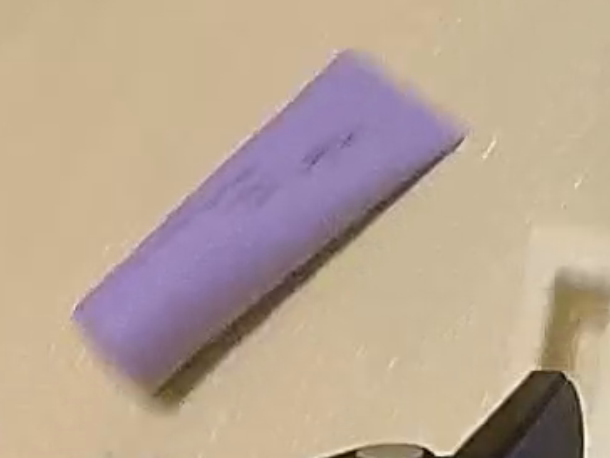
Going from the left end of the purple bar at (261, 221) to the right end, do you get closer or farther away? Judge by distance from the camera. farther away
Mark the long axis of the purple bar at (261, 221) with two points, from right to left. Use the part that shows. (423, 80) and (104, 365)
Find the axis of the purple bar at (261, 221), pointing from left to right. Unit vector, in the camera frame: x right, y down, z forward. x=0.70, y=-0.62, z=0.35
